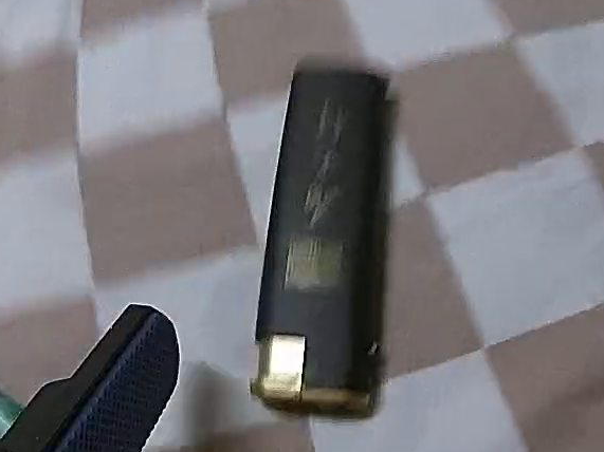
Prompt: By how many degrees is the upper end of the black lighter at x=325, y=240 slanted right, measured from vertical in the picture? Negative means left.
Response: 4

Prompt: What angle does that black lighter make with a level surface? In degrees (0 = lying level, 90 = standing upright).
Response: 2°

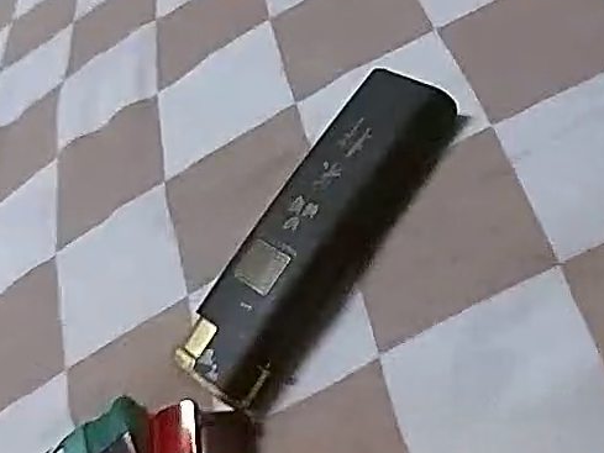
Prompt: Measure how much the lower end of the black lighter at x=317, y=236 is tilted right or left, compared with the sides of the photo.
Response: 35° left

